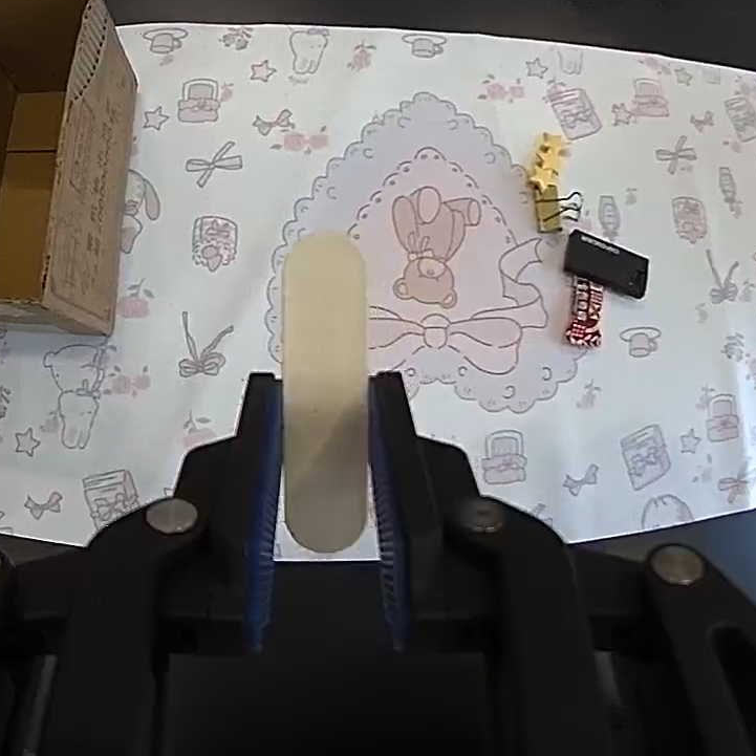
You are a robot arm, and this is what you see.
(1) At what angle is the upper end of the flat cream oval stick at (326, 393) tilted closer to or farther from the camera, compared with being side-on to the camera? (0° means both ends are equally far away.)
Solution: 8 degrees closer
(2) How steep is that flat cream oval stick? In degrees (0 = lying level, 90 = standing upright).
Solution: 9 degrees
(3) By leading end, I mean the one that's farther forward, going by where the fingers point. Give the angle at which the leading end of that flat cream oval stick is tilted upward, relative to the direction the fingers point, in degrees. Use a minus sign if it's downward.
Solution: 67
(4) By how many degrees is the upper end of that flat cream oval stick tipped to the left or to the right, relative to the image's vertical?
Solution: 0 degrees
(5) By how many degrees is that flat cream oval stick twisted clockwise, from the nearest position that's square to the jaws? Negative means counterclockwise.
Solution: -1
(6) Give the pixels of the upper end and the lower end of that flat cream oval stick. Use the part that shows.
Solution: (325, 231) and (326, 554)
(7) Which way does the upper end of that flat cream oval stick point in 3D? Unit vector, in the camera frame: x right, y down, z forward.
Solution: [-0.01, -0.99, -0.10]
